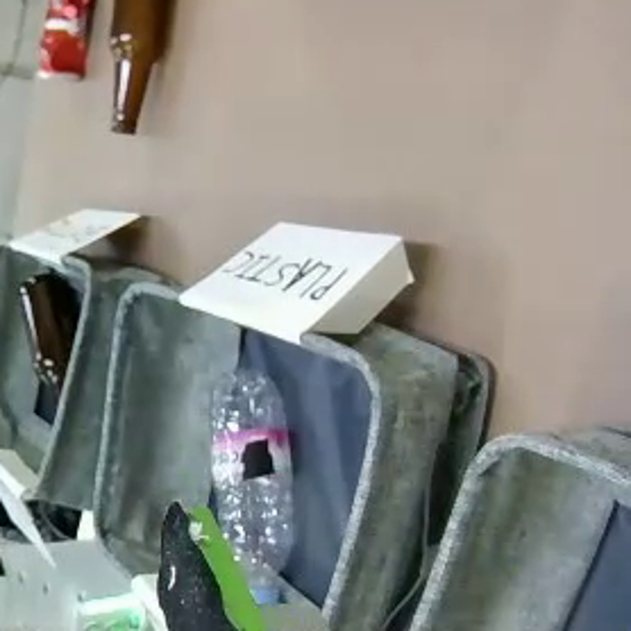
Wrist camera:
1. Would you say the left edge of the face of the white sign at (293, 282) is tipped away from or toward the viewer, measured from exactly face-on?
Away.
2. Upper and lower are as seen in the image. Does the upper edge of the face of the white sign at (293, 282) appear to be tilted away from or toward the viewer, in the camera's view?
Away.
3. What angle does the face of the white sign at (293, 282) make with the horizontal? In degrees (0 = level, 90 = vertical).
50°.
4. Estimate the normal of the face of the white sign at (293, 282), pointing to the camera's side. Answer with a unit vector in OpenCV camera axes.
x=-0.33, y=-0.80, z=-0.50
